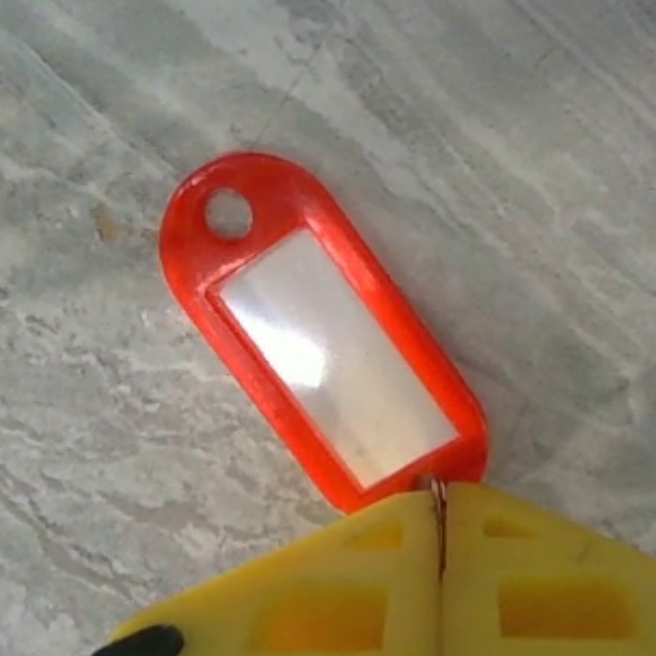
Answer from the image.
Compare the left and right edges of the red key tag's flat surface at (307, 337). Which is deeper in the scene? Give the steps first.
Normal (right, down, forward): [-0.22, 0.33, -0.92]
Result: left
